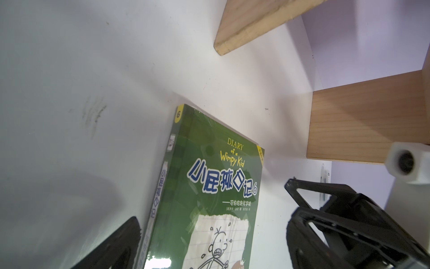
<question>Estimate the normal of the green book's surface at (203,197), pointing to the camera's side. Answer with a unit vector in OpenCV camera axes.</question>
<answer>x=0.70, y=-0.03, z=-0.72</answer>
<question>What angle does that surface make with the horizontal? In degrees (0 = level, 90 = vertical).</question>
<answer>1°.</answer>
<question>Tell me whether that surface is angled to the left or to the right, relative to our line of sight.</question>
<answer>Right.</answer>
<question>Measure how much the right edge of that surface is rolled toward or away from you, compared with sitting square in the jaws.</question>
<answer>44° away.</answer>
